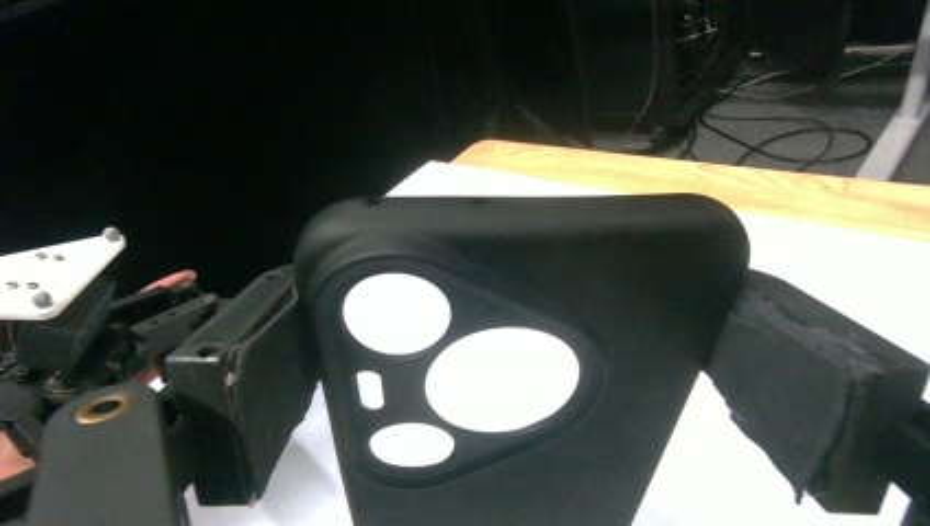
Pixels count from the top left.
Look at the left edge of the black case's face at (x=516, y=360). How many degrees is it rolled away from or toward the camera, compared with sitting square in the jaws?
toward by 2 deg
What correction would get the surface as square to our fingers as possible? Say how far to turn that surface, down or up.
turn it up by 8 deg
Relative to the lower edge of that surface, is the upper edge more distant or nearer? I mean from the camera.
nearer
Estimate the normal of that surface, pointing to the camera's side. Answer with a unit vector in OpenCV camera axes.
(0.04, 0.44, -0.89)
